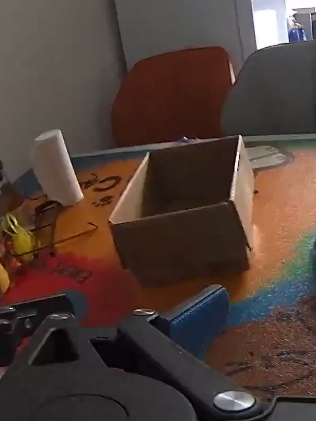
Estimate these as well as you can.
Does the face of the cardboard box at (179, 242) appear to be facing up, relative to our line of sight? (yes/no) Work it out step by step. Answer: Normal (right, down, forward): [-0.22, 0.55, -0.81]
Result: No
